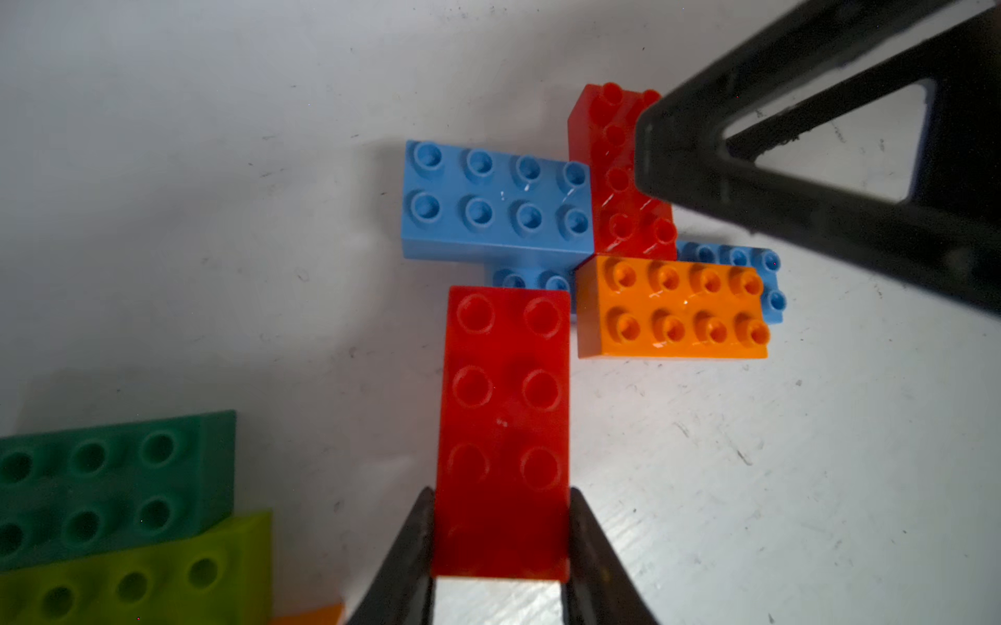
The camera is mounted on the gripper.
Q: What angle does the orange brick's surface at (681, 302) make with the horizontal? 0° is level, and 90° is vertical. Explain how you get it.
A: Normal (right, down, forward): (0.22, -0.15, -0.96)
Up: (0.19, -0.18, -0.96)
Result: 3 deg.
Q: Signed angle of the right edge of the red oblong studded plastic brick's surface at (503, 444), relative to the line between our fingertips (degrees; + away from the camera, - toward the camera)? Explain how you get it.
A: Normal (right, down, forward): (0.04, -0.17, -0.99)
Line between the fingertips: (1.00, 0.00, 0.00)
Result: 2
